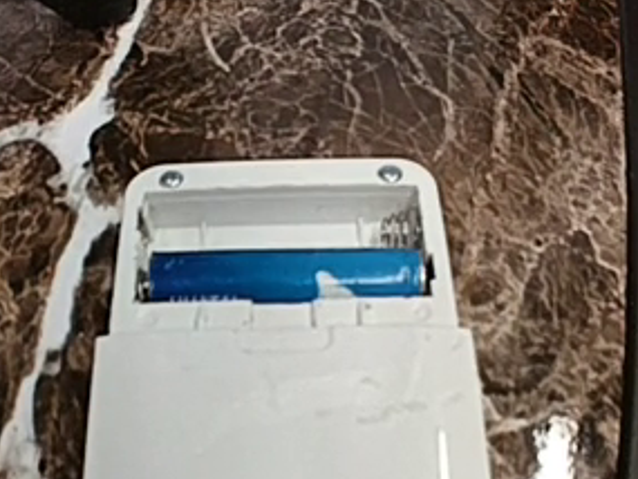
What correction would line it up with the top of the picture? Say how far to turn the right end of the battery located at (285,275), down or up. turn it down by 2°
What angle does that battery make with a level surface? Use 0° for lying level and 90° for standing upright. 1°
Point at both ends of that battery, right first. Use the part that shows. (424,272) and (146,280)
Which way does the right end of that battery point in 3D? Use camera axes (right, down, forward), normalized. [1.00, -0.03, 0.03]
